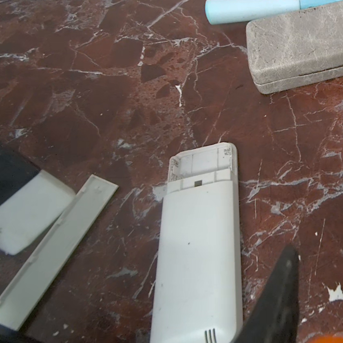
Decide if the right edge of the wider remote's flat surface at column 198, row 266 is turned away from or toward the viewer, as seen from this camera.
Toward.
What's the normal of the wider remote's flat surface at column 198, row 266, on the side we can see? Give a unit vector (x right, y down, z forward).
x=-0.50, y=-0.35, z=-0.79
